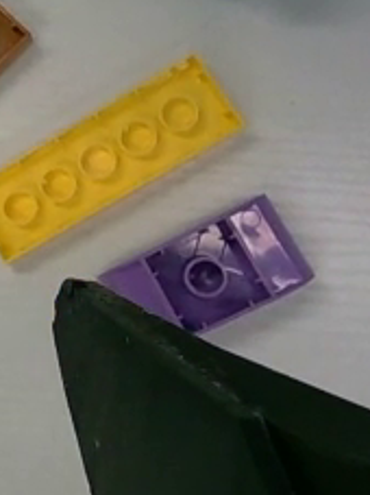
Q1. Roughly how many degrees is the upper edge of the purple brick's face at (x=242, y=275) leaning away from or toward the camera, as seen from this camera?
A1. Away by 2°.

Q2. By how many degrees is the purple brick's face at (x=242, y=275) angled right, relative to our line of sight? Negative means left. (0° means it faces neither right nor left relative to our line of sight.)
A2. 5

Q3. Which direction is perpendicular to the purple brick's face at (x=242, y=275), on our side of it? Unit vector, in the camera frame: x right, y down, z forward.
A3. x=0.03, y=-0.07, z=-1.00

